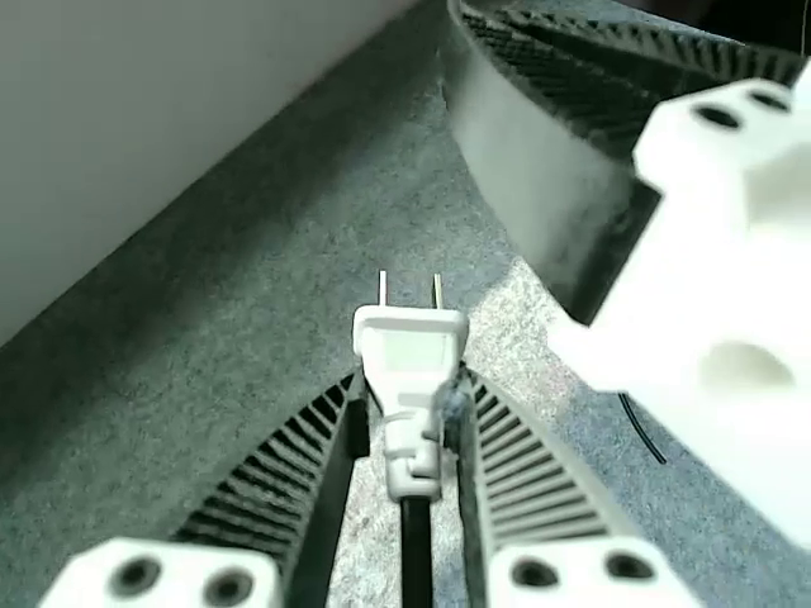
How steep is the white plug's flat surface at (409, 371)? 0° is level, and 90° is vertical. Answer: 4°
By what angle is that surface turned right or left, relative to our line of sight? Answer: 3° left
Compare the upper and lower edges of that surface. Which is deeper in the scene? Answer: the upper edge
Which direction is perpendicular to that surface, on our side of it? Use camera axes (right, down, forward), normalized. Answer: x=-0.06, y=-0.55, z=-0.84
